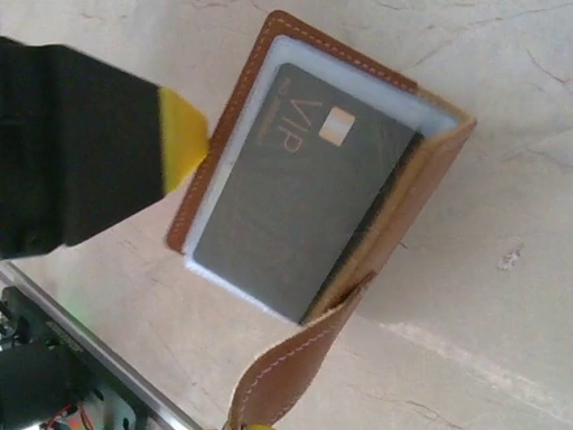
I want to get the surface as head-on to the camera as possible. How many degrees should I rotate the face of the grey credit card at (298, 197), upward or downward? Turn it 5° up
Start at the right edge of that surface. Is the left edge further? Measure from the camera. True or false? True
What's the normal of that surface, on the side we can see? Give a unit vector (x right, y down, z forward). (-0.35, 0.12, -0.93)
